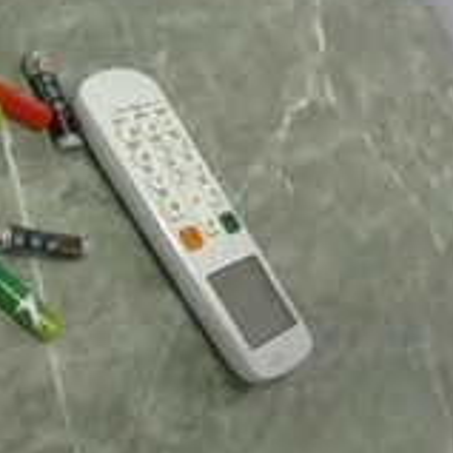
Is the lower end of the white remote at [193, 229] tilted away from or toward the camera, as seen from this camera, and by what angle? toward the camera by 5 degrees
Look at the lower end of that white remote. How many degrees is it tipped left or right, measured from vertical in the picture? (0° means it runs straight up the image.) right by 31 degrees
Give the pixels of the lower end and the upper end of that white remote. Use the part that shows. [281, 375] and [100, 71]
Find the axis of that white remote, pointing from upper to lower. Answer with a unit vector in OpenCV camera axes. [0.48, 0.87, -0.08]
